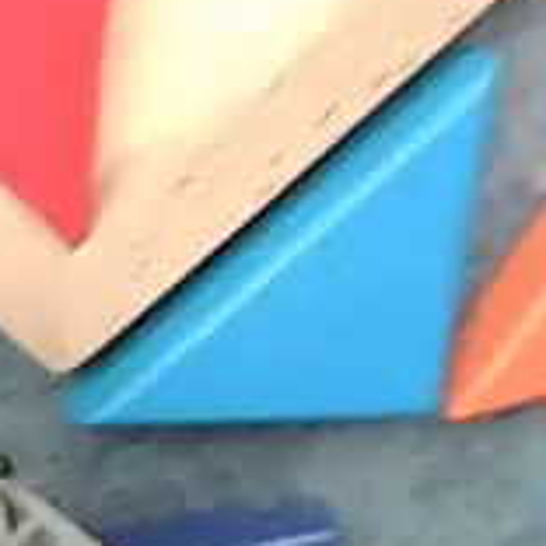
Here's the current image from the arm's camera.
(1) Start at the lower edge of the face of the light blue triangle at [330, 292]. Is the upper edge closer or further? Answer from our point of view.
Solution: closer
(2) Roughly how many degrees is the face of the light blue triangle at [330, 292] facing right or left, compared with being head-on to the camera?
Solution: right by 23 degrees
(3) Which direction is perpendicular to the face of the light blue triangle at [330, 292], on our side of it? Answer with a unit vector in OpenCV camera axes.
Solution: [0.34, 0.38, -0.86]
